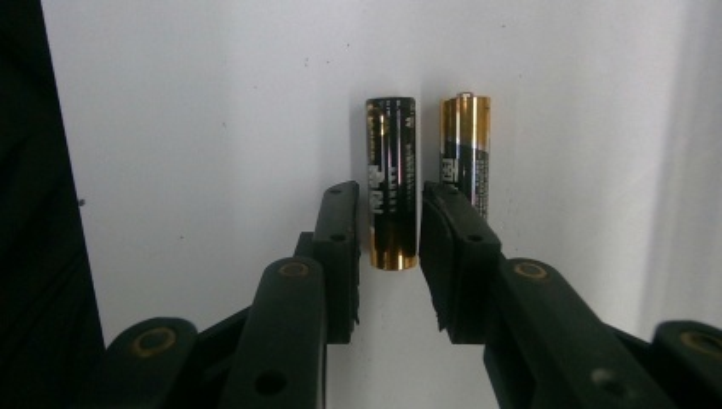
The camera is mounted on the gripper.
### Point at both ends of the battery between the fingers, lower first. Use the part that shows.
395,269 and 388,98

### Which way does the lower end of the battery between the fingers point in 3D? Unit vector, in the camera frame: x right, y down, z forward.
(0.05, 0.98, 0.18)

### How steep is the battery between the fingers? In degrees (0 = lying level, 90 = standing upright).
1°

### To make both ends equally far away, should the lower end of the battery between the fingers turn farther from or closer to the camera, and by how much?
turn it closer to the camera by 8°

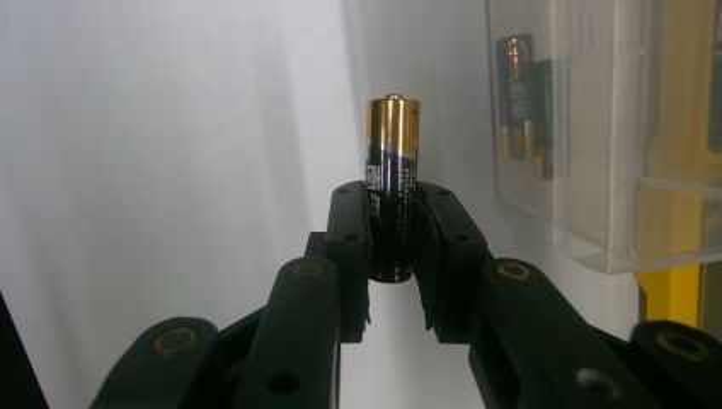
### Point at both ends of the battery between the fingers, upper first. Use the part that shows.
394,94 and 389,282

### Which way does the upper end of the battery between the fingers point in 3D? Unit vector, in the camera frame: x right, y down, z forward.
(0.00, -0.96, -0.28)

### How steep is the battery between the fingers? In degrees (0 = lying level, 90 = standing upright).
3°

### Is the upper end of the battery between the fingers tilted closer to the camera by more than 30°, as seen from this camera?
no

